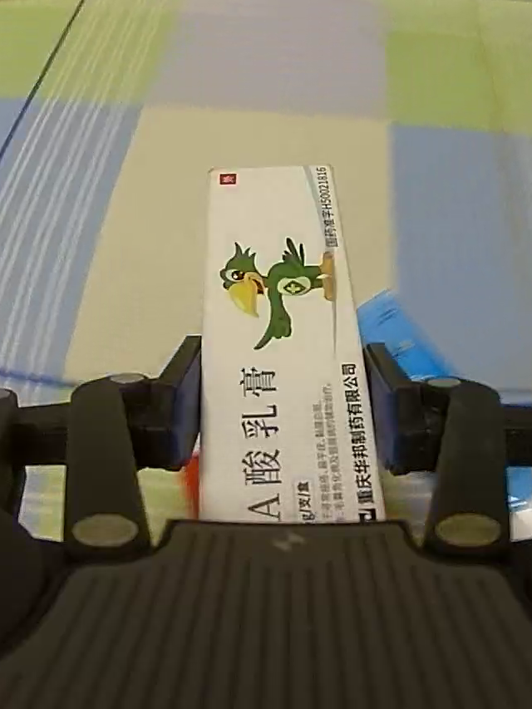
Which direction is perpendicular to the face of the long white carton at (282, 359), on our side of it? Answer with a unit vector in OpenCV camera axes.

[-0.04, -0.52, -0.86]

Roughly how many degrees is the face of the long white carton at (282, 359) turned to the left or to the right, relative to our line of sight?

left by 1°

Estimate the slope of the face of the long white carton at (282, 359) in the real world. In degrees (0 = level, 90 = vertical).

9°

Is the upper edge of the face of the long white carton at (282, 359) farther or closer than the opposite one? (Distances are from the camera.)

farther

